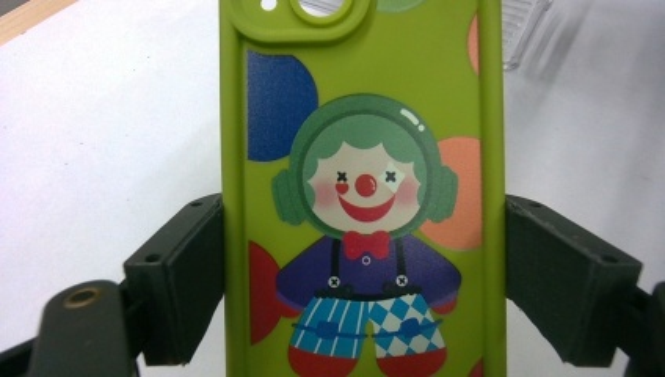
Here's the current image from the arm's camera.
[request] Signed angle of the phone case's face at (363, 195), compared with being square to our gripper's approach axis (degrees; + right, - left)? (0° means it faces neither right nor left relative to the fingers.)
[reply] 1
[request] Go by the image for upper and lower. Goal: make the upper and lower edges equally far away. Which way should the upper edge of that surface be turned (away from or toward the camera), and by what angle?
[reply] Turn it 1° away from the camera.
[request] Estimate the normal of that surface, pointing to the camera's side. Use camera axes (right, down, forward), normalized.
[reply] [0.01, 0.00, -1.00]
